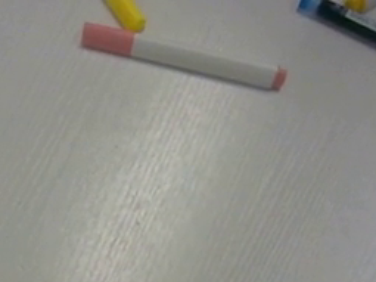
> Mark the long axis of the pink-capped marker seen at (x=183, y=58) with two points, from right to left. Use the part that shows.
(x=284, y=84) and (x=82, y=33)
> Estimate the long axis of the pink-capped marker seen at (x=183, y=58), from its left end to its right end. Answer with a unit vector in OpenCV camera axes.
(0.96, 0.25, 0.08)
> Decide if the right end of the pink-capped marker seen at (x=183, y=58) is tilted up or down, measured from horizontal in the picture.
down
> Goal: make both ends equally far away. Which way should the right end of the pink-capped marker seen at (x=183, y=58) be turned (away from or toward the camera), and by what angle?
turn it 2 deg toward the camera
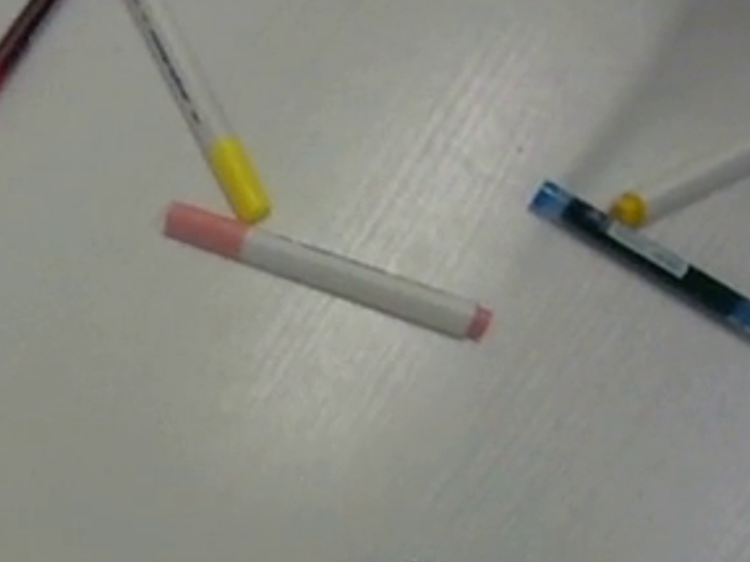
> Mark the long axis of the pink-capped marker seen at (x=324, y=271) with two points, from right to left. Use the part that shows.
(x=487, y=329) and (x=165, y=215)
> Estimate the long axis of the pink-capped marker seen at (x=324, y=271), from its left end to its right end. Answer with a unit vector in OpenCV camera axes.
(0.94, 0.35, 0.00)
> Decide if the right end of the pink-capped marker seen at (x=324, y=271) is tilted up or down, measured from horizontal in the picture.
down
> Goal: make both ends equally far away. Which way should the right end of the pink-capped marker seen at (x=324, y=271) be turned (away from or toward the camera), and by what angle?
turn it 3 deg away from the camera
